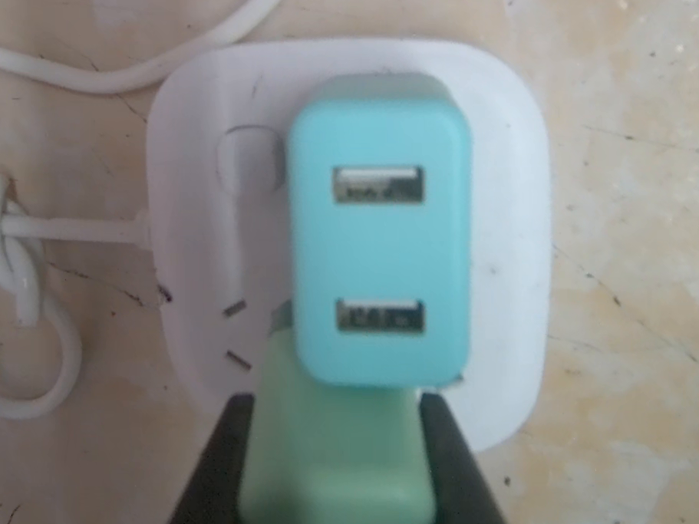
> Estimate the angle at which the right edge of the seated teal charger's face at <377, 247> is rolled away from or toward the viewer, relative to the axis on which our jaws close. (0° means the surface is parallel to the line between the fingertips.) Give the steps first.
Normal (right, down, forward): x=-0.09, y=0.39, z=-0.92
Line between the fingertips: x=1.00, y=-0.01, z=0.03
Result: toward by 7°
